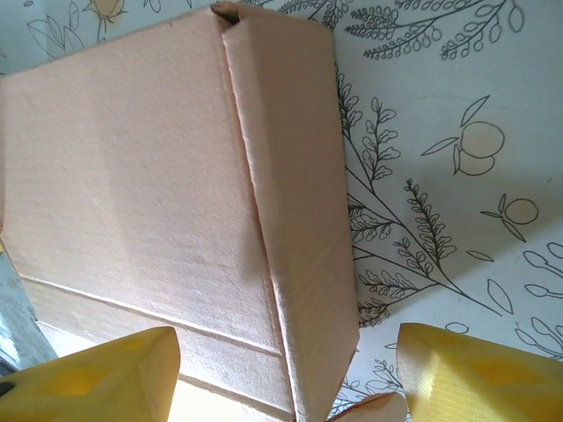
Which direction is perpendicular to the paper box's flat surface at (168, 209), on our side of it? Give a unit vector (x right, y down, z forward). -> x=-0.51, y=0.33, z=-0.79
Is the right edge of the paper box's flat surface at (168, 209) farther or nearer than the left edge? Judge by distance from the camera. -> nearer
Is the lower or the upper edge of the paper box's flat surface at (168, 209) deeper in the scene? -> lower
